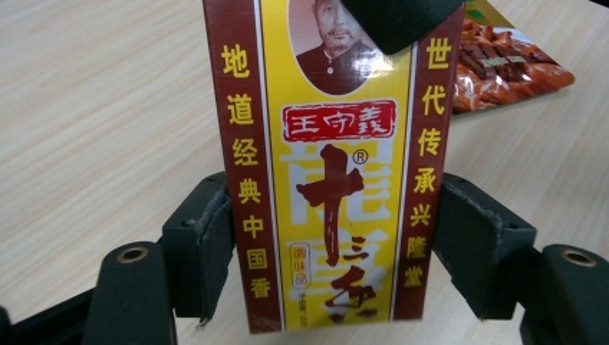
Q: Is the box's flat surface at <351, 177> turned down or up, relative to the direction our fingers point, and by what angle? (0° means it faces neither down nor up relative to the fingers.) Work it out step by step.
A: Normal (right, down, forward): [0.03, 0.39, -0.92]
Fingers: [0.00, -0.30, 0.95]
Result: Down by 6°
